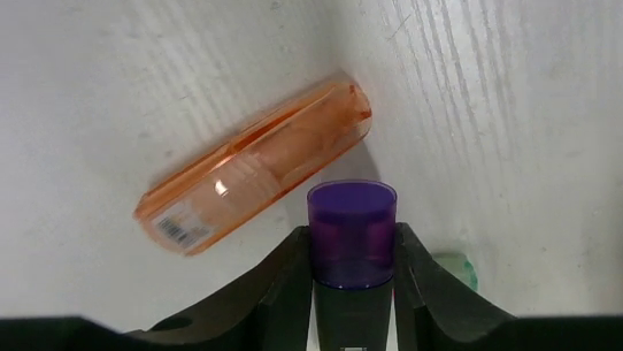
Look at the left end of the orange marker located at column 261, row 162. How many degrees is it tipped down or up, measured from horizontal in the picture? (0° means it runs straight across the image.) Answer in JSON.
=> {"direction": "down", "degrees": 34}
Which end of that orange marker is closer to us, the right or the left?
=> the right end
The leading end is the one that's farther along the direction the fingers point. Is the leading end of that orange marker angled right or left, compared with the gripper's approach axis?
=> right
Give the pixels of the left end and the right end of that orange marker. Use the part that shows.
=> column 149, row 237 and column 365, row 94
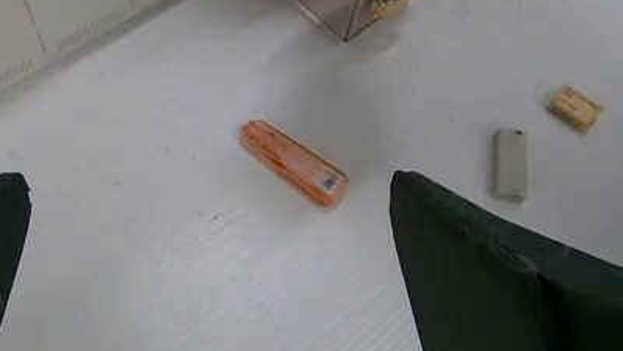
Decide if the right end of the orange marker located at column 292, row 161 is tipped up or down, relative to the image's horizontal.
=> down
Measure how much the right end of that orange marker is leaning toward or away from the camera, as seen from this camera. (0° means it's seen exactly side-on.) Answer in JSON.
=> {"direction": "toward", "degrees": 15}
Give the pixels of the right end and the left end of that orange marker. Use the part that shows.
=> column 343, row 196 and column 243, row 126
